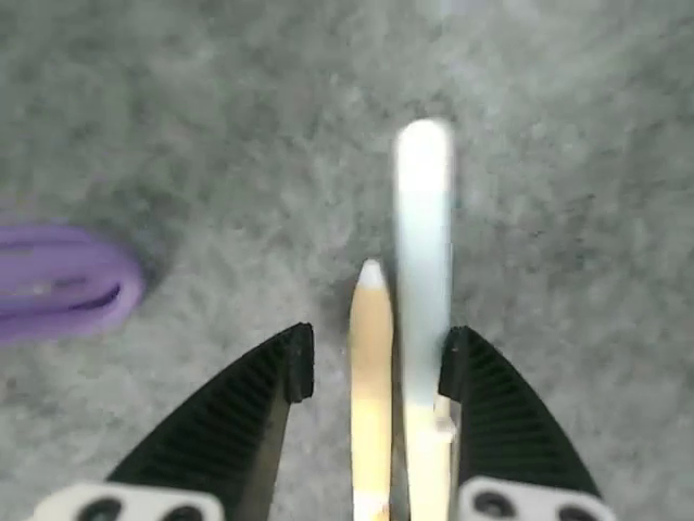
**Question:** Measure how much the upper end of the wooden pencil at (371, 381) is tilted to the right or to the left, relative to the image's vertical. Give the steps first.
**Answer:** Ends: upper (371, 259); lower (370, 520)
Result: 0°

